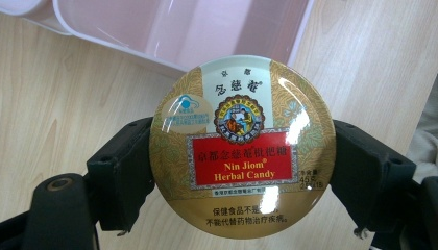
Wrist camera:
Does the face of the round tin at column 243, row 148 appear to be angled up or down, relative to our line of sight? down
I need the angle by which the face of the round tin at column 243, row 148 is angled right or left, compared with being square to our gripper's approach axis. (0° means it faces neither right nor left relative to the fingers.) left by 2 deg
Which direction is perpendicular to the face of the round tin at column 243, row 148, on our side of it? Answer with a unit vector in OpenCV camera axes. x=-0.02, y=0.08, z=-1.00
